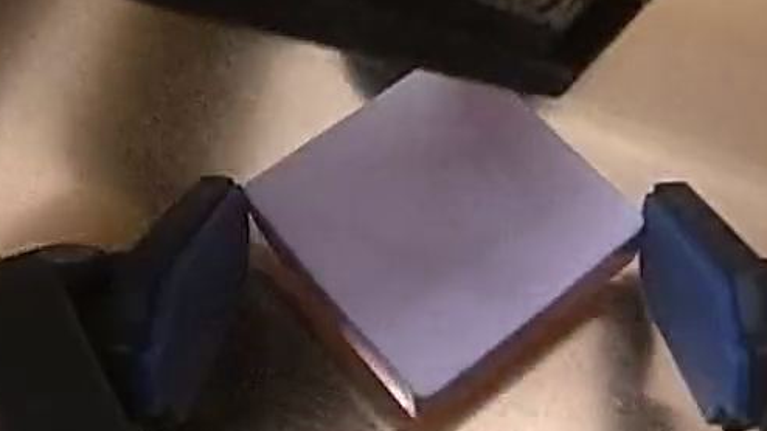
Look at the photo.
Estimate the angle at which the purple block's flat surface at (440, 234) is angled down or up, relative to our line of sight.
23 degrees up
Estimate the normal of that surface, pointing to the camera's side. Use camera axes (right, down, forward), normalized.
[-0.05, -0.41, -0.91]
